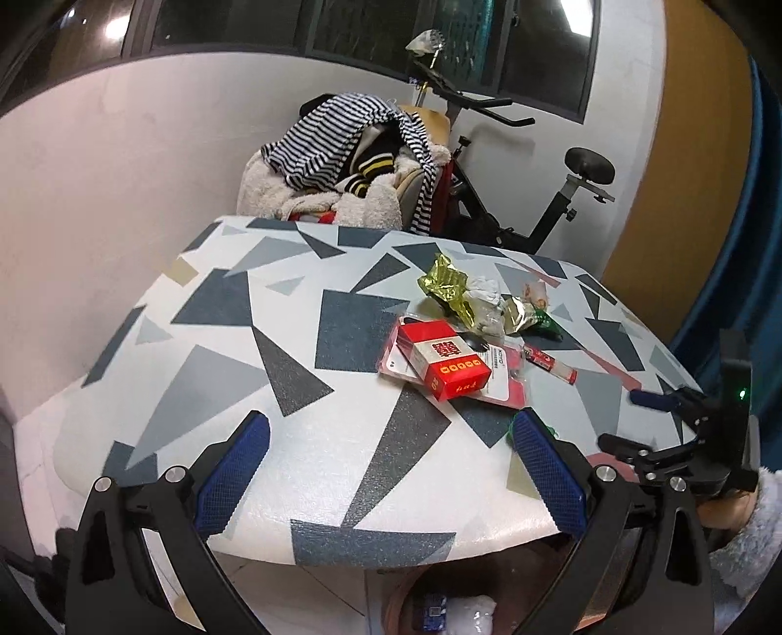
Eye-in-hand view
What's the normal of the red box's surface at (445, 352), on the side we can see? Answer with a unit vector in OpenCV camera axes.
x=0.15, y=-0.83, z=-0.53
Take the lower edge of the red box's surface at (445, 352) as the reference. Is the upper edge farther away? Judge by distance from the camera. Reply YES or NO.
YES
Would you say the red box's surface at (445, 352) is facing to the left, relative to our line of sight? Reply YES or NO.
NO
